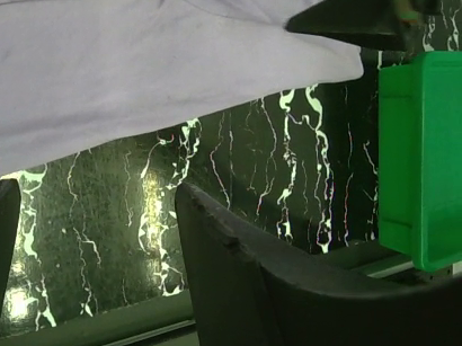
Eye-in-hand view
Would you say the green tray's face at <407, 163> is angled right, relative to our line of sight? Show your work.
Normal (right, down, forward): x=-0.88, y=0.09, z=-0.46
Result: nope
